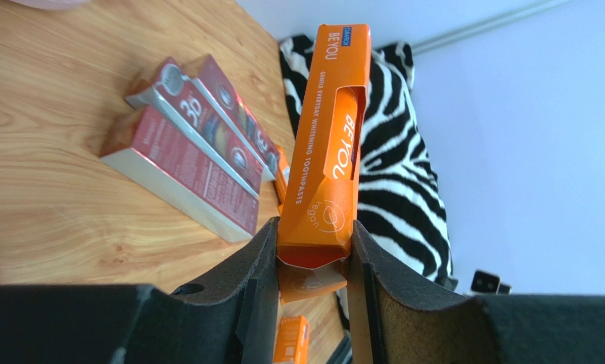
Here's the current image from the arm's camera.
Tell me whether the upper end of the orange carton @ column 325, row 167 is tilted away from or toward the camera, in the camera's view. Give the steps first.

Ends: upper column 343, row 22; lower column 307, row 305
Axis, lower to upper (right, down, forward): (0.14, -0.85, 0.51)
Result: Away from the camera

